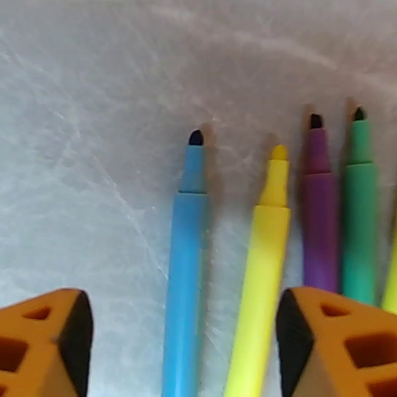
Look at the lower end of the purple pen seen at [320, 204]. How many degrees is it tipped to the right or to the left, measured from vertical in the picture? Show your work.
Ends: lower [322, 293]; upper [314, 113]
Result: 3 deg to the right
